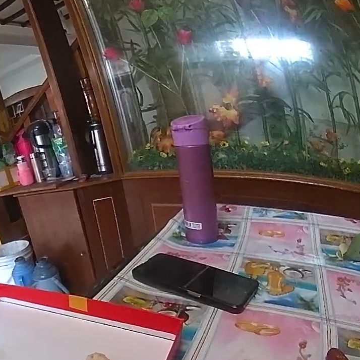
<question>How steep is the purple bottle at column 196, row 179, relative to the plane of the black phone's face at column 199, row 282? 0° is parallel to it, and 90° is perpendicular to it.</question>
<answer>87 degrees.</answer>
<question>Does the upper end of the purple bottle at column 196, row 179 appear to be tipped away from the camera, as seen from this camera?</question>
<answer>No.</answer>
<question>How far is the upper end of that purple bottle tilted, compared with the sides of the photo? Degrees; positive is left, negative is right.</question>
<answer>6</answer>
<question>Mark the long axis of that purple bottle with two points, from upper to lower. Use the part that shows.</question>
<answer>column 187, row 115 and column 201, row 243</answer>
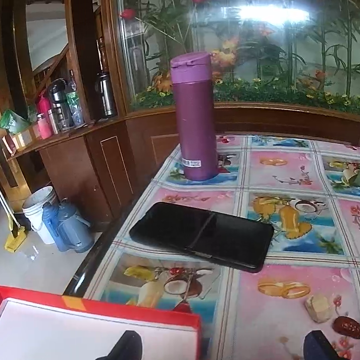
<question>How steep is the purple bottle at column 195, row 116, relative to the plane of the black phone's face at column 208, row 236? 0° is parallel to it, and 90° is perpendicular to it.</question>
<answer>86 degrees.</answer>
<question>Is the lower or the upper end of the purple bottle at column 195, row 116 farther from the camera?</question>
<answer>Lower.</answer>
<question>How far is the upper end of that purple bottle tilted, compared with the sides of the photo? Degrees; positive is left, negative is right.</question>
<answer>7</answer>
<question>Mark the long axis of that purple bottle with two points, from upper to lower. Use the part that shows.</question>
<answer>column 187, row 53 and column 204, row 180</answer>
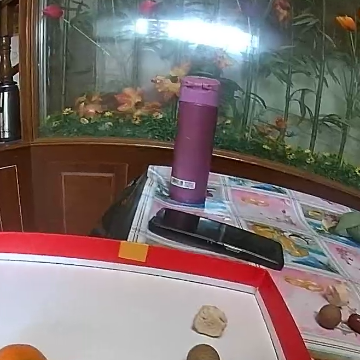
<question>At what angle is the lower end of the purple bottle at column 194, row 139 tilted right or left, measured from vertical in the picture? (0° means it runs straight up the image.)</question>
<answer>Left by 7 degrees.</answer>
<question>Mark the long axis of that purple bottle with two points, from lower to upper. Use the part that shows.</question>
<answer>column 185, row 203 and column 202, row 76</answer>
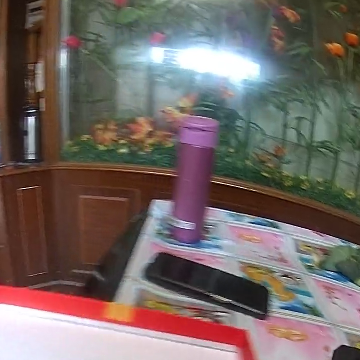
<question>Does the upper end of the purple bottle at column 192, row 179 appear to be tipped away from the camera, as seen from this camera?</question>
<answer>No.</answer>
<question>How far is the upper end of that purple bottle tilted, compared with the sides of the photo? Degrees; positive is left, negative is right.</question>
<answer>-7</answer>
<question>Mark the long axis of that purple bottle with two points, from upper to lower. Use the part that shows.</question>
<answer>column 199, row 115 and column 183, row 243</answer>
